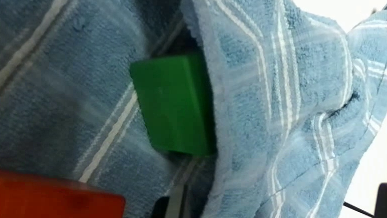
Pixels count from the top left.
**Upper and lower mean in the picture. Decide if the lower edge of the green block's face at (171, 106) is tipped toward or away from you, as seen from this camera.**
Away

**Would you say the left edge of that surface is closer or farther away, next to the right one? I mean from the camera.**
Farther away

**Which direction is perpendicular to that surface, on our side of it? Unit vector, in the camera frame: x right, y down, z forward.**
[-0.70, 0.32, -0.64]

